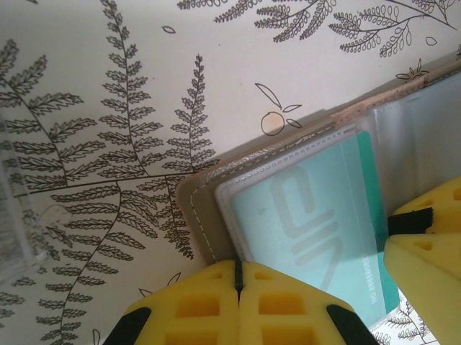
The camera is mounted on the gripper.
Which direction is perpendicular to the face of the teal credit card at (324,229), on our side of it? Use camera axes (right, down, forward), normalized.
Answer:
x=0.32, y=0.21, z=-0.92
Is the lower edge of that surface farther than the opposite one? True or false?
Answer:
true
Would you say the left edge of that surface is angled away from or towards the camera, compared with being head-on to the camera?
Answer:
towards
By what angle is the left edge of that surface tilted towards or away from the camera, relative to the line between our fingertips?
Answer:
towards by 20 deg
